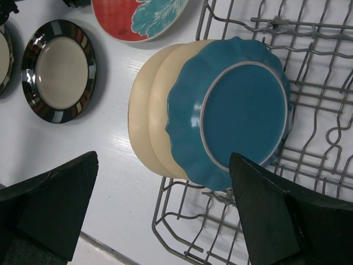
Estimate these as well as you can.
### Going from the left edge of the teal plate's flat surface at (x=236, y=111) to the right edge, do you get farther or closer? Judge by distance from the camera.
Farther.

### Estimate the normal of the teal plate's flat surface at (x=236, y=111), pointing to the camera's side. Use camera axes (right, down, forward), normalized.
[0.42, 0.17, -0.89]

